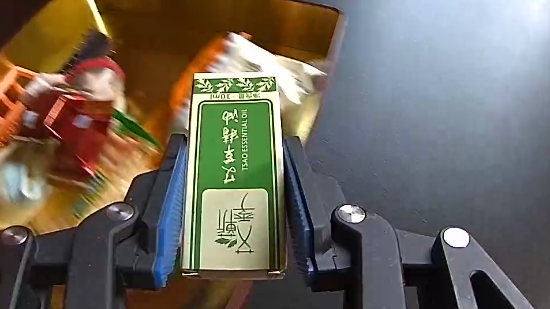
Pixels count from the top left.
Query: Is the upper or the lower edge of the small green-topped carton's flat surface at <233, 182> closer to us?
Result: The lower edge.
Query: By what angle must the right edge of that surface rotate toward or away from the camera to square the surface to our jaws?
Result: Turn it 4° away from the camera.
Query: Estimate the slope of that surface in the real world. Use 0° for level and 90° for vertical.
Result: 9°.
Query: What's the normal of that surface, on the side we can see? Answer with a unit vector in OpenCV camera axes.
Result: [0.03, -0.37, -0.93]
